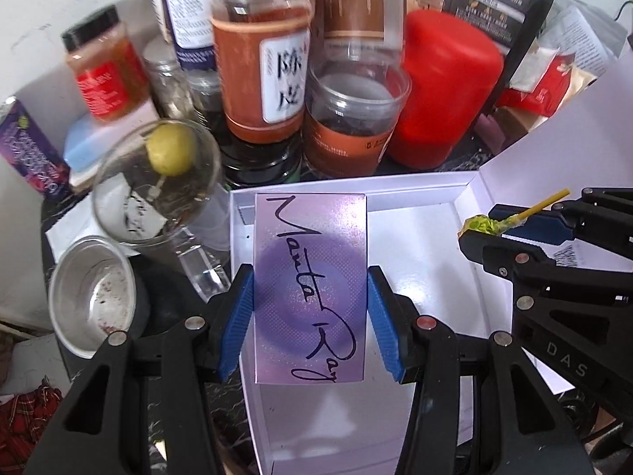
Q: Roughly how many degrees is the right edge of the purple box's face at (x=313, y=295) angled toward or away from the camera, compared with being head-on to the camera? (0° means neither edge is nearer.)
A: 3° away
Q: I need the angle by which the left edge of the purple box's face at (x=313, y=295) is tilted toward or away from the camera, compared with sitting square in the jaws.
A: 1° toward
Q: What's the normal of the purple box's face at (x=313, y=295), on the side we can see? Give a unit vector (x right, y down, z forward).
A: [0.06, -0.07, -1.00]
